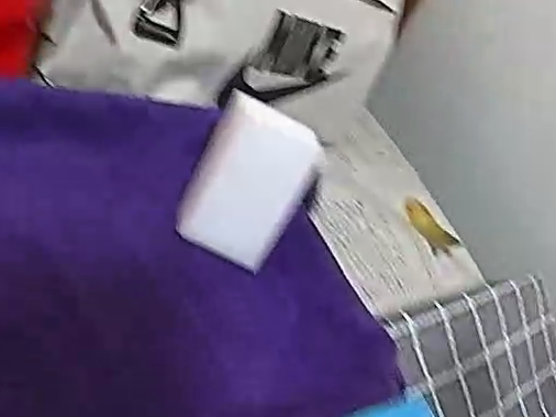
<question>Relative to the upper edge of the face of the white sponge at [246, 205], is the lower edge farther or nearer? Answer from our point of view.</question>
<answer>Farther.</answer>
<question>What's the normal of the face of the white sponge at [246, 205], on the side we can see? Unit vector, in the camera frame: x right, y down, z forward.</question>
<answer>[0.08, 0.58, -0.81]</answer>
